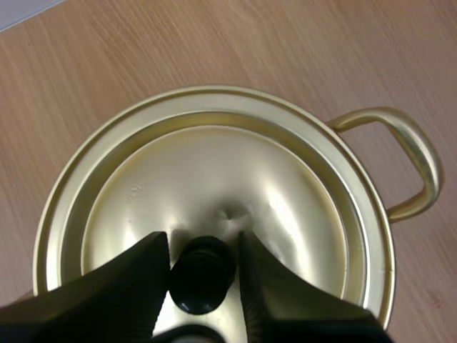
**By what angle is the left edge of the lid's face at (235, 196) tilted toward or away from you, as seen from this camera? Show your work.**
Normal (right, down, forward): x=-0.08, y=-0.03, z=-1.00
Result: 3° away from me

